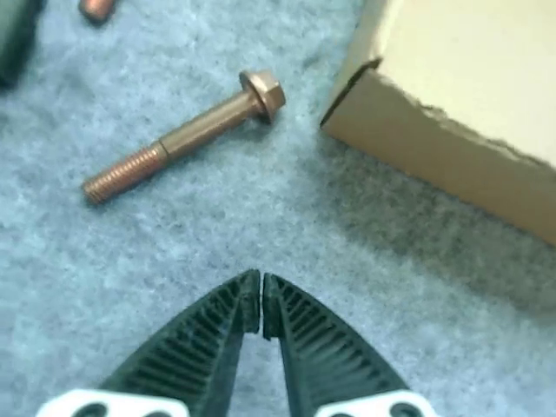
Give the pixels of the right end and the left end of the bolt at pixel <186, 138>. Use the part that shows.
<279, 83> and <87, 197>
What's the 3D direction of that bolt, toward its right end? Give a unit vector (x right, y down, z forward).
[0.83, -0.54, 0.11]
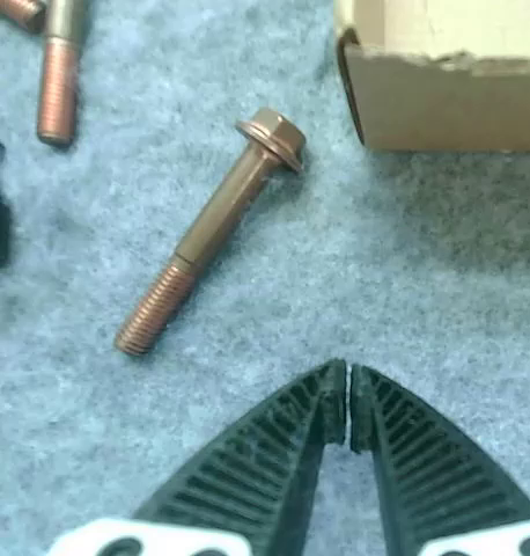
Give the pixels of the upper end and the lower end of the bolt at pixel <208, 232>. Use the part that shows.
<285, 118> and <126, 353>
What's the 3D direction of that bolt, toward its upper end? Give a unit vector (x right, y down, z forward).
[0.55, -0.82, -0.15]
